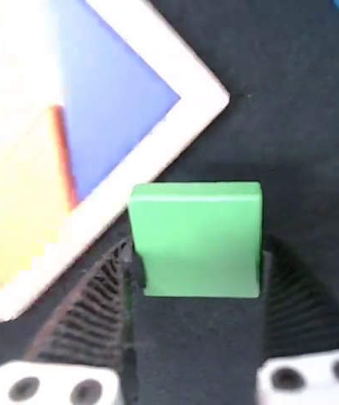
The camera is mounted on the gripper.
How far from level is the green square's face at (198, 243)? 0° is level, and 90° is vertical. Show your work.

Normal (right, down, forward): x=-0.16, y=0.49, z=-0.86
Up: x=-0.13, y=0.44, z=-0.89
Result: 4°

